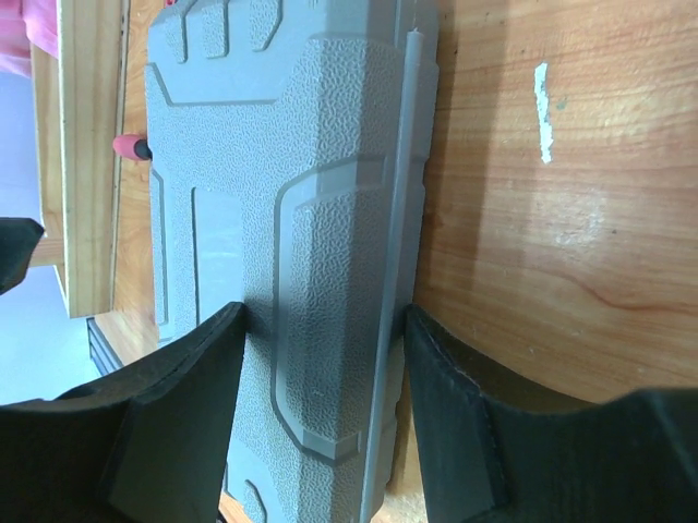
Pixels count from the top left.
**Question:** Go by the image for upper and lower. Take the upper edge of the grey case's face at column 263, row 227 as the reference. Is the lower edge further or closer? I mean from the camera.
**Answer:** Further.

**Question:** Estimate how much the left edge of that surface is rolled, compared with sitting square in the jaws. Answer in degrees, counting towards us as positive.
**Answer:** -41

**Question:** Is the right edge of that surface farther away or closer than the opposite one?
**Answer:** Closer.

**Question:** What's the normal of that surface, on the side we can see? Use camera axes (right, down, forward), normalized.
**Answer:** [-0.65, 0.16, -0.75]

